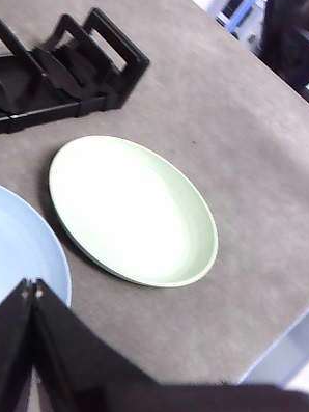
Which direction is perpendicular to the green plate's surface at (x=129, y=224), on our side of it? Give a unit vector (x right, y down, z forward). x=0.54, y=-0.57, z=-0.62
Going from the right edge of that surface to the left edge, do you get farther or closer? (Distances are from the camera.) Closer.
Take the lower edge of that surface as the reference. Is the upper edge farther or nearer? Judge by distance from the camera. Farther.
